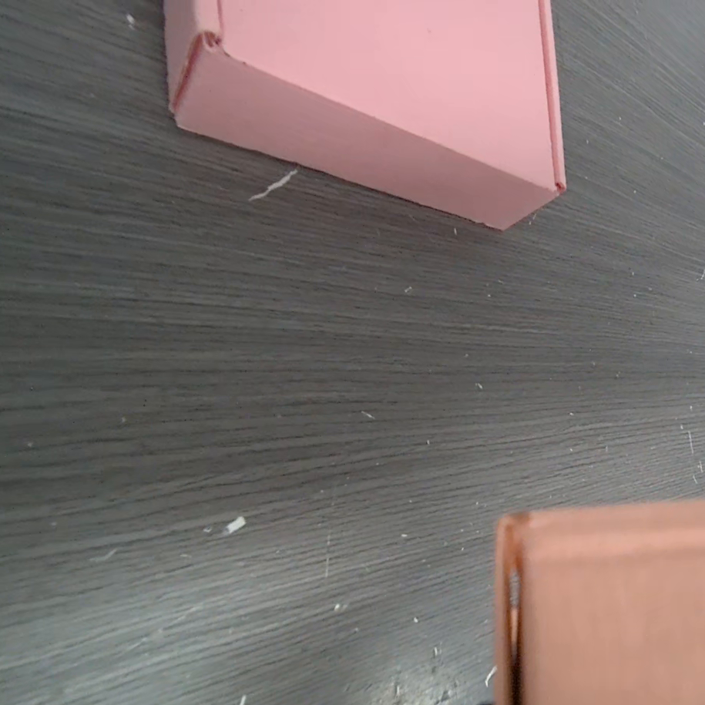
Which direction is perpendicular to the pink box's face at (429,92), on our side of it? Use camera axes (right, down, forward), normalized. x=0.46, y=-0.18, z=-0.87
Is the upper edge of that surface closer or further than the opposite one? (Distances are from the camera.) Further.
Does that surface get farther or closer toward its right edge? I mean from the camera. Farther.
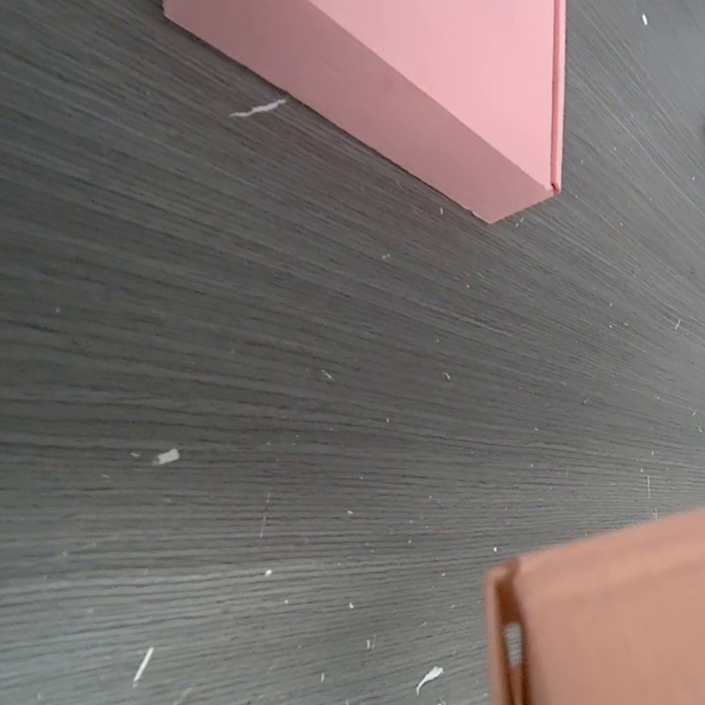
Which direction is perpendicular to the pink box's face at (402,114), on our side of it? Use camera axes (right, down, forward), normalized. x=-0.05, y=0.96, z=-0.29
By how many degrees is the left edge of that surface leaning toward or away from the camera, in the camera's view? Away by 6 degrees.
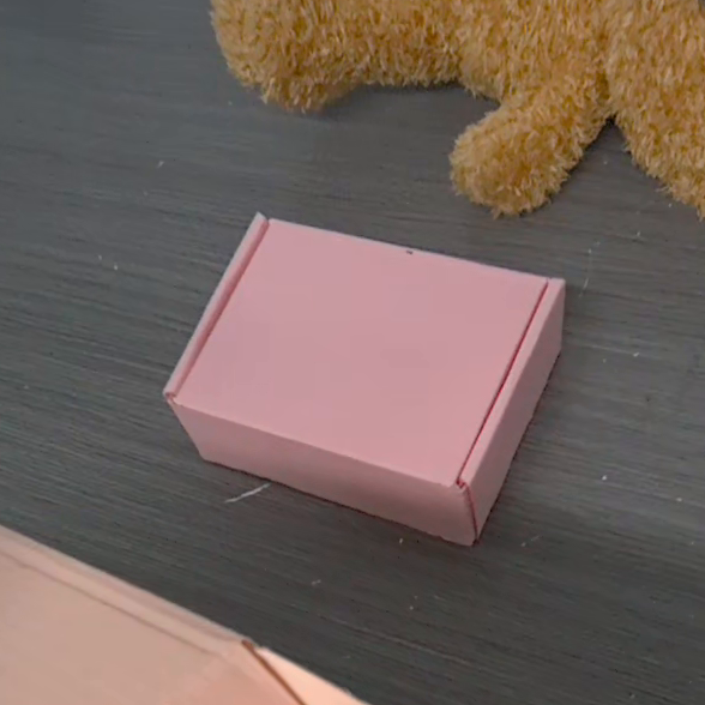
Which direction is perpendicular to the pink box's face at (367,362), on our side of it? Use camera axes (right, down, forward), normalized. x=-0.26, y=-0.63, z=-0.73
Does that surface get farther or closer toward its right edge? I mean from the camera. Closer.
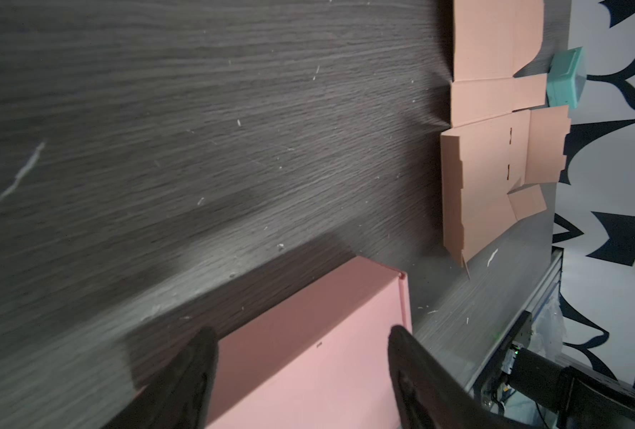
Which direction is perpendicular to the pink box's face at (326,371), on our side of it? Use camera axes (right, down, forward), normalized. x=0.60, y=0.16, z=-0.78
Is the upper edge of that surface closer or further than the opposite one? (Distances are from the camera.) Closer.
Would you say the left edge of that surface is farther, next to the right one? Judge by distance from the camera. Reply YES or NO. NO
